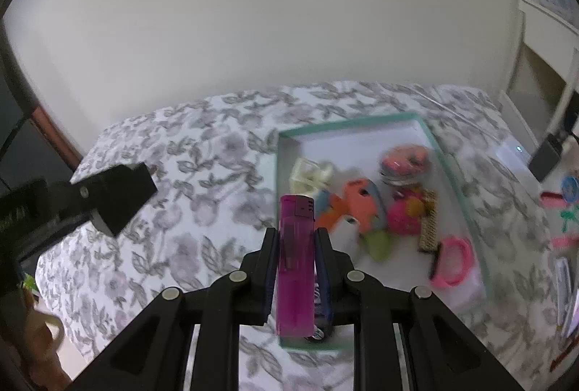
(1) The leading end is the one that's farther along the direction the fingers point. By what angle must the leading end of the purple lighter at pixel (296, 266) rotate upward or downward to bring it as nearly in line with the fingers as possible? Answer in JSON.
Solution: {"turn": "down", "degrees": 45}
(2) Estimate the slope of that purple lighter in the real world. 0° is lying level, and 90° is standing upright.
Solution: 7 deg.
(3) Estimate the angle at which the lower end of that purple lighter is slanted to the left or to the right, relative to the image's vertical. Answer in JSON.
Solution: {"direction": "none", "degrees": 0}
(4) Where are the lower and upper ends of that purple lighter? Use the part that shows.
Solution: (296, 337) and (295, 195)
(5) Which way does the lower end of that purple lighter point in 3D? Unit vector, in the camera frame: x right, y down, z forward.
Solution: [-0.01, 0.91, -0.42]
